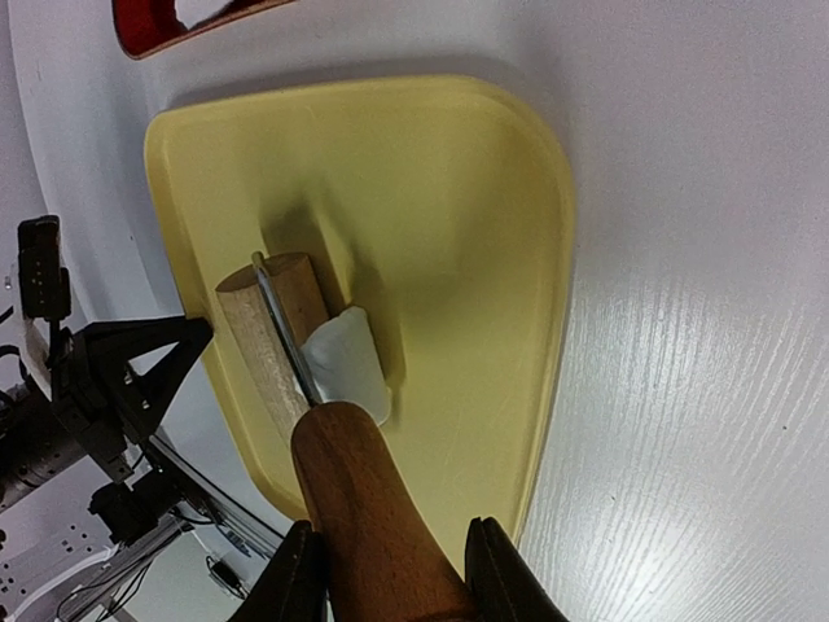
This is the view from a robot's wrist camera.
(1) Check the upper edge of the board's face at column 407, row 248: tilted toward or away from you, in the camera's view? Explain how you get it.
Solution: Normal (right, down, forward): [-0.53, 0.46, -0.71]
Result: toward me
